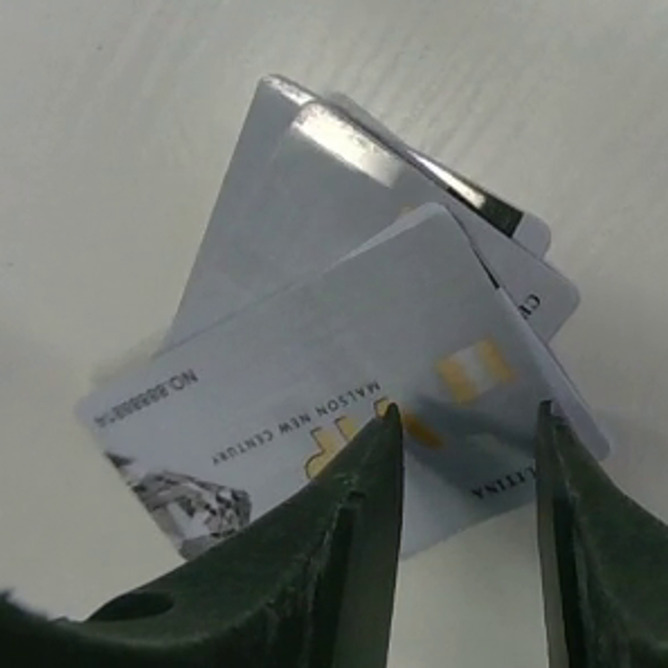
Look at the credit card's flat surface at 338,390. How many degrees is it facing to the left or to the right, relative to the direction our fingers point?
left by 14 degrees

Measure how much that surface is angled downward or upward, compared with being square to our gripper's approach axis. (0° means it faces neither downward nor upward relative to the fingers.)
up by 28 degrees

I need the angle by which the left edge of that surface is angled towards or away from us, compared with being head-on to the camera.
away by 24 degrees

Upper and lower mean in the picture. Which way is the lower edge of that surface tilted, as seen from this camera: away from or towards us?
away

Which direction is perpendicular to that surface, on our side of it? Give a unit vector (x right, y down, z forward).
[-0.37, 0.37, -0.85]

